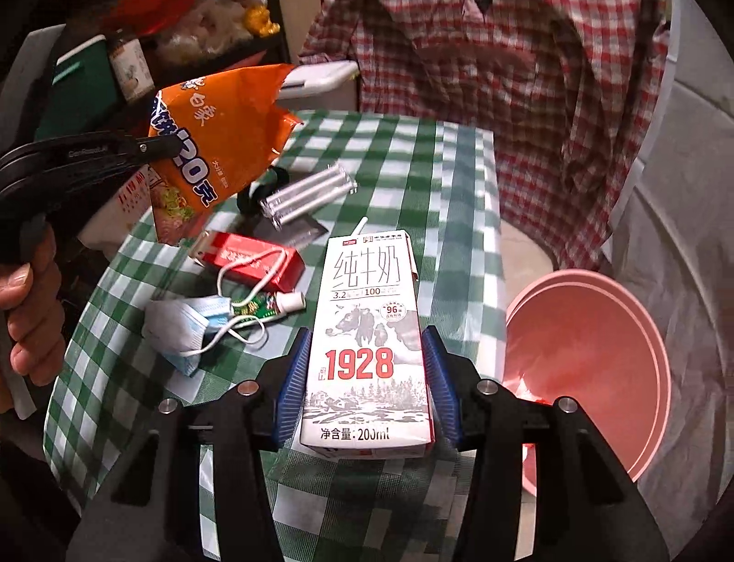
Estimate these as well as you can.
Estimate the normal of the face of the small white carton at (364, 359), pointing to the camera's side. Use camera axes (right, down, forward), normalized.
x=-0.17, y=-0.69, z=-0.71
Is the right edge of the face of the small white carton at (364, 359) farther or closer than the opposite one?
closer
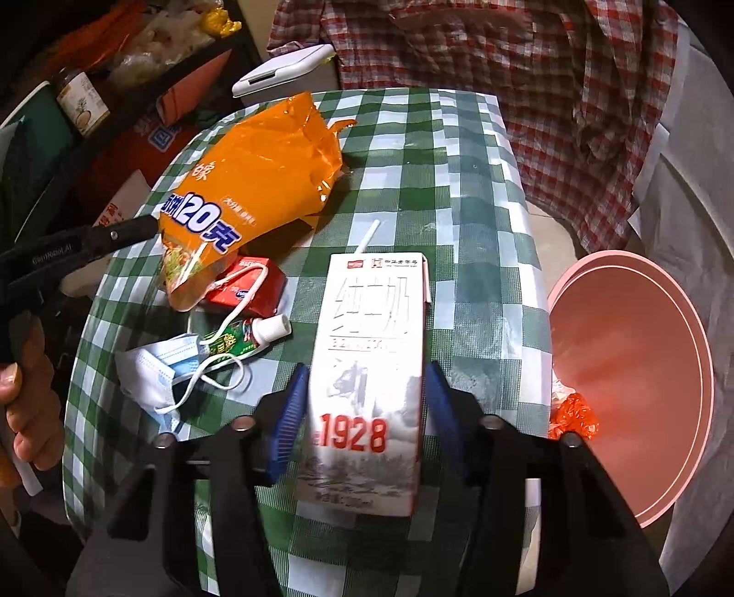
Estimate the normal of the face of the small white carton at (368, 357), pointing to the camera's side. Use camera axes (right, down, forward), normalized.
x=-0.17, y=-0.44, z=-0.88
